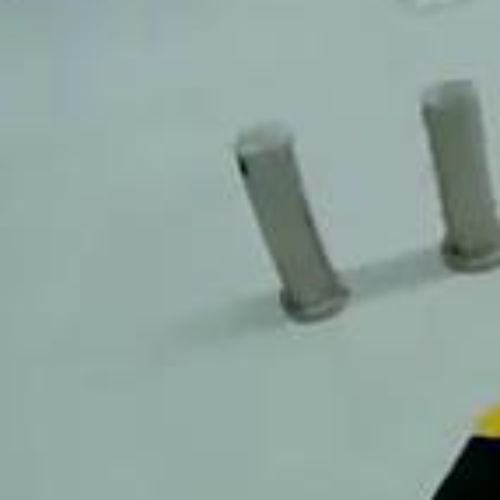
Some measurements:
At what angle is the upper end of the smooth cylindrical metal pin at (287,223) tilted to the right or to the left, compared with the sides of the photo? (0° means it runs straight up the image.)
19° left
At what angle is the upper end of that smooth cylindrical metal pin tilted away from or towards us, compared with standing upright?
1° away
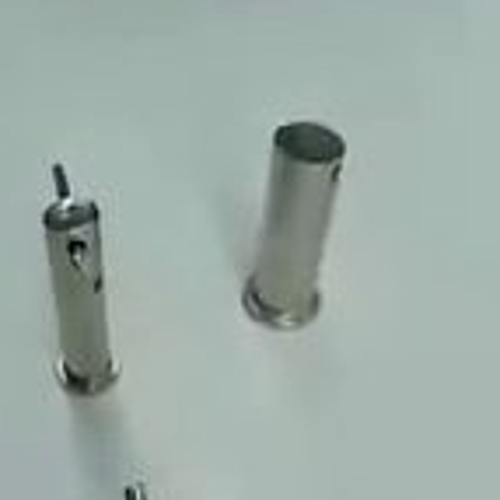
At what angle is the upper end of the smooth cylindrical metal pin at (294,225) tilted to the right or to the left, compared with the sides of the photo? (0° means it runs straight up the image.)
11° right
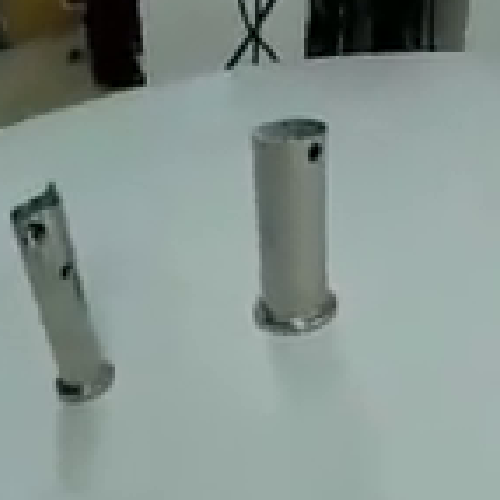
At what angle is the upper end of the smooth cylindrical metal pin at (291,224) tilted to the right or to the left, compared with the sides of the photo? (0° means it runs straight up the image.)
2° left
